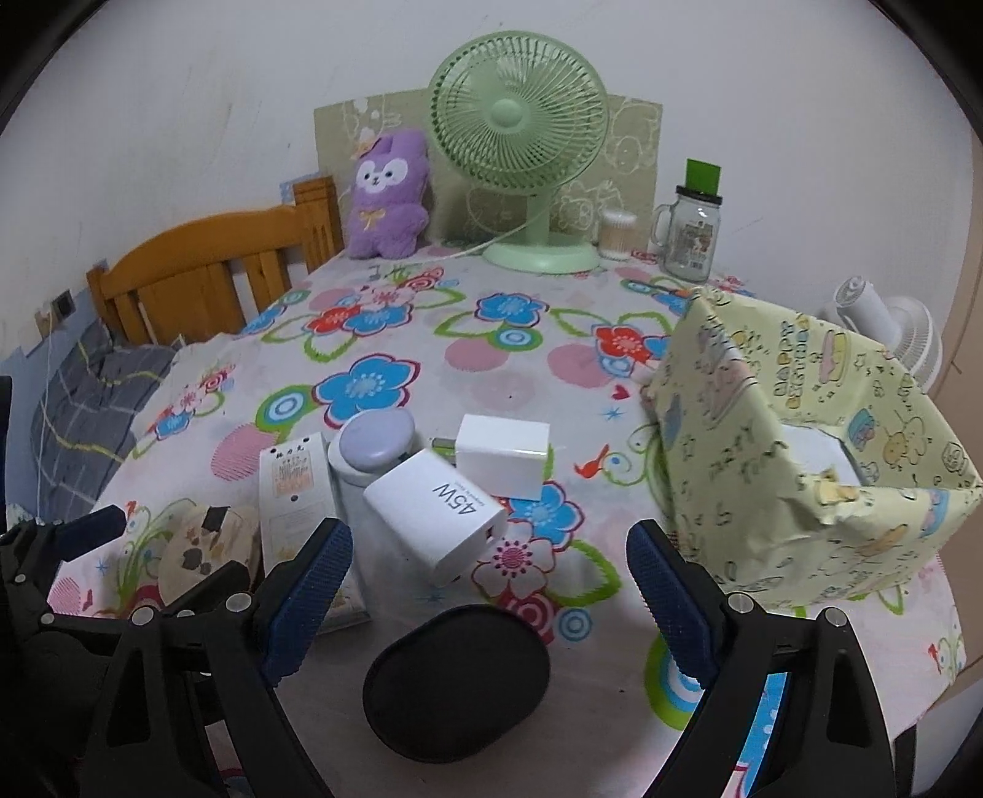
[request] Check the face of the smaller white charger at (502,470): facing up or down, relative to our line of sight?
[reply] down
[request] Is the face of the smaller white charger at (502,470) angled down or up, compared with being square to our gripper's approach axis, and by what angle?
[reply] 22 degrees down
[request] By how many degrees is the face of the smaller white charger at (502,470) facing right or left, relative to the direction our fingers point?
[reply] 7 degrees left
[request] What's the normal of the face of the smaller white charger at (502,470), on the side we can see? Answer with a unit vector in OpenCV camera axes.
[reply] (-0.11, 0.55, -0.83)
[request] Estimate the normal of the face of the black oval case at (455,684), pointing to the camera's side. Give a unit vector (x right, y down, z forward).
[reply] (-0.04, -0.81, -0.59)
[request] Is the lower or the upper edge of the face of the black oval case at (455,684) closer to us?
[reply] lower
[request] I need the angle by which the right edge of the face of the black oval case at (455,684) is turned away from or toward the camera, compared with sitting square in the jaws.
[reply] 3 degrees toward
